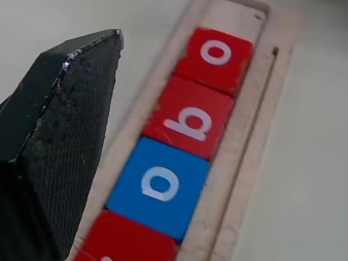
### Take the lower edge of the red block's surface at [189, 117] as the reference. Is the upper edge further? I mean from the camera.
Yes

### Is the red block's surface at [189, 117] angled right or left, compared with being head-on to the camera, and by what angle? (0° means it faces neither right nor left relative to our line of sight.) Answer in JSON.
{"direction": "right", "degrees": 2}

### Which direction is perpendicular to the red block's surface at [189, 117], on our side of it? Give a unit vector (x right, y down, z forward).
[0.01, -0.40, -0.92]

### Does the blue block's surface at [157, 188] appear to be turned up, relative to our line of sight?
Yes

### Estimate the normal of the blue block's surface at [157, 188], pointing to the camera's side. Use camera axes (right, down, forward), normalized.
[0.02, -0.44, -0.90]

